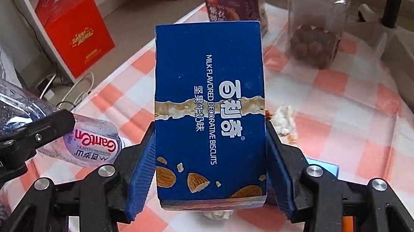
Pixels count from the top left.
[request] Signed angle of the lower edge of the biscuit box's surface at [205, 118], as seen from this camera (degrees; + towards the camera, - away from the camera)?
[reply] -3
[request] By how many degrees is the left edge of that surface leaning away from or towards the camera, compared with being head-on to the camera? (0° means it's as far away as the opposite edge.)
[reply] away by 3°
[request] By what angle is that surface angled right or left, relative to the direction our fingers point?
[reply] left by 1°
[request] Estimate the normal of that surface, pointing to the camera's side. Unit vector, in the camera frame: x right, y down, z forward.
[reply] (-0.04, 0.04, -1.00)
